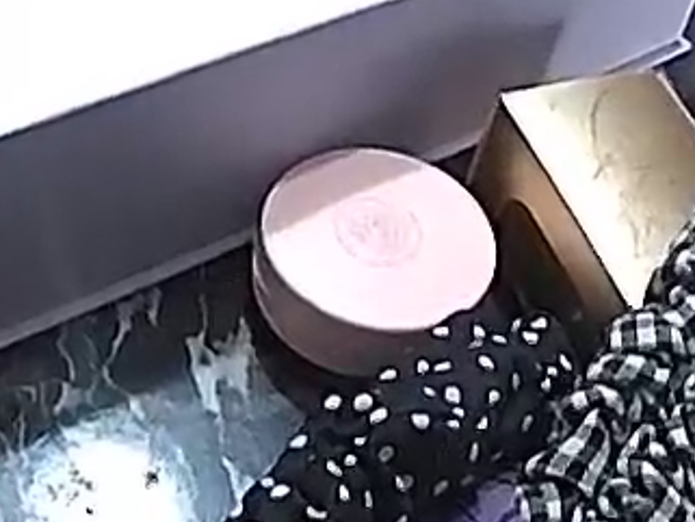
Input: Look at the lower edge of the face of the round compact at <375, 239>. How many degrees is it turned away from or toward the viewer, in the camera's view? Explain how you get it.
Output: Normal (right, down, forward): [0.17, -0.63, -0.76]
Result: toward the viewer by 41°
